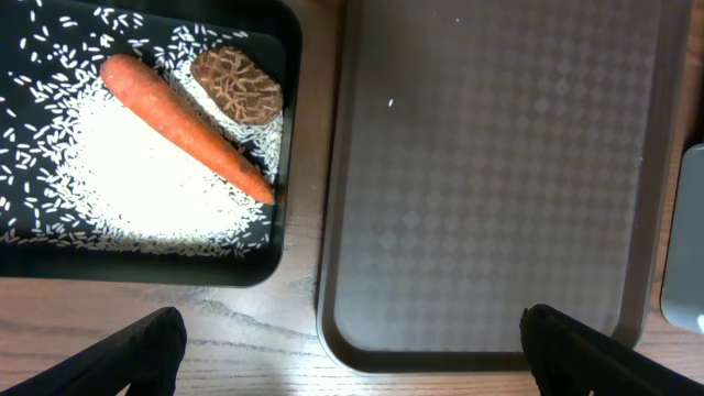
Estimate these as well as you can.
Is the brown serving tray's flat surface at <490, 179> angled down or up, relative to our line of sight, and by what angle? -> down by 1 degree
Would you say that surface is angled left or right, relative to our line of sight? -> right
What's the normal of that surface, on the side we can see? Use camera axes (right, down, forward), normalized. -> (0.17, 0.07, -0.98)
